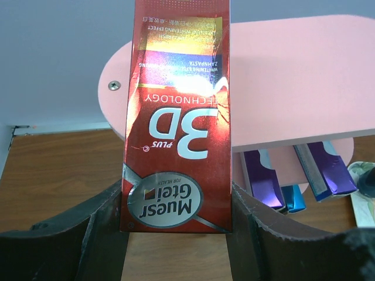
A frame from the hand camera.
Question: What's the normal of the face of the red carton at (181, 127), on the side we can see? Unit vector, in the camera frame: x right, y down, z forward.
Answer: x=0.09, y=-0.20, z=-0.98

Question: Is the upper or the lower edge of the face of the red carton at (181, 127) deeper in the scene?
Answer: Upper.

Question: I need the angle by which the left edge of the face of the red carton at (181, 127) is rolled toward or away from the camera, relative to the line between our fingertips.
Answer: 5 degrees toward.

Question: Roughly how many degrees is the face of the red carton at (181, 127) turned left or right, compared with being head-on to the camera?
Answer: 4 degrees right.

